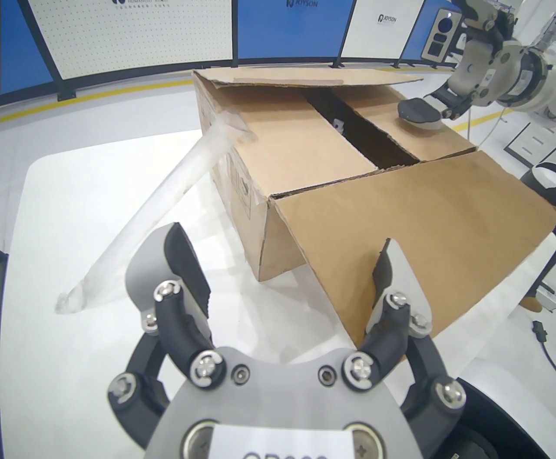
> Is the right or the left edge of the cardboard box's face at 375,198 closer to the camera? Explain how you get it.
Normal (right, down, forward): (0.10, -0.59, -0.80)
Result: left
